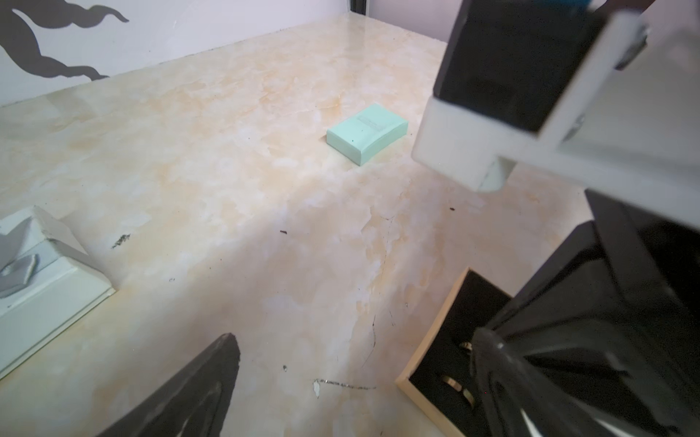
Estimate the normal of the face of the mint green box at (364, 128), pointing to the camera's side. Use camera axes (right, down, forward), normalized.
[0.03, -0.60, -0.80]
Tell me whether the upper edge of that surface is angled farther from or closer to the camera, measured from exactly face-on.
Farther from the camera.
